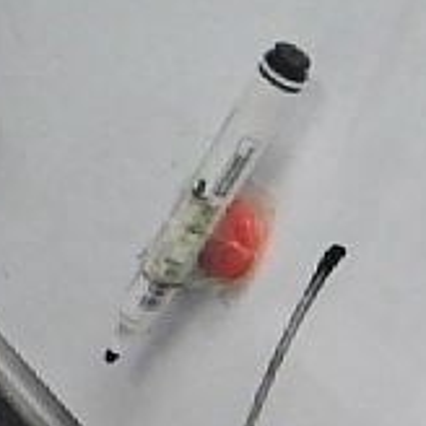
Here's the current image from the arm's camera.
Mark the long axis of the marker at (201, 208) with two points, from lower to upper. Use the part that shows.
(108, 362) and (297, 47)

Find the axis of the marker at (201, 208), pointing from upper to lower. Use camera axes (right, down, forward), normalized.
x=-0.45, y=0.73, z=0.51

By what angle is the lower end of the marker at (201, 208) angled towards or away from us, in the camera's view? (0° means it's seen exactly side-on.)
away from us by 31 degrees

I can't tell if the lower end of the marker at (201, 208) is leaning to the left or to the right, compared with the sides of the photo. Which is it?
to the left

